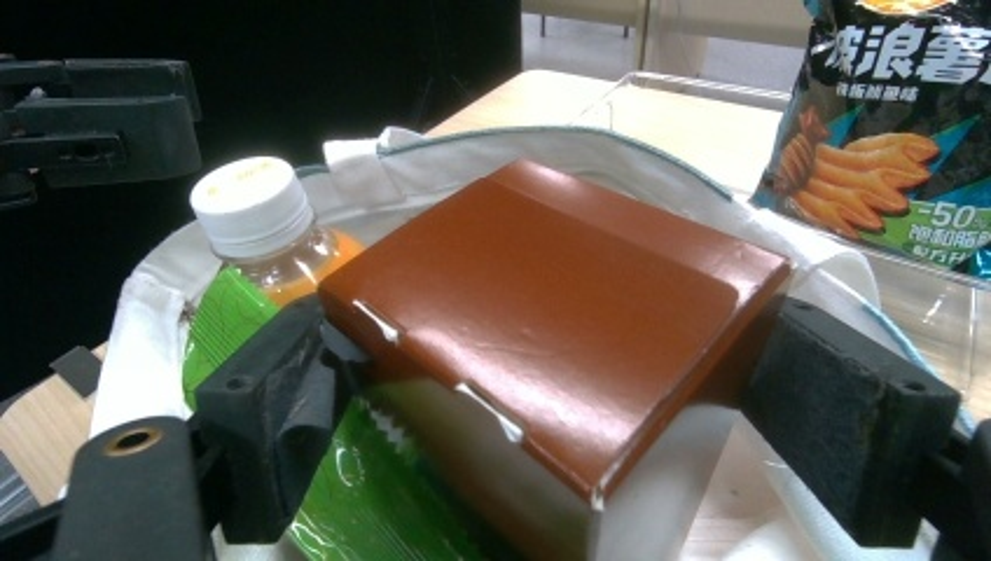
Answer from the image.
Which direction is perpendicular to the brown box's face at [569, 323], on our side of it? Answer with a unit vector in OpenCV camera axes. (-0.06, -0.72, -0.69)
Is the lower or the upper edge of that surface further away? the upper edge
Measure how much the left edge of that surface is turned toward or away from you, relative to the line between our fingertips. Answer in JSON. {"direction": "away", "degrees": 4}
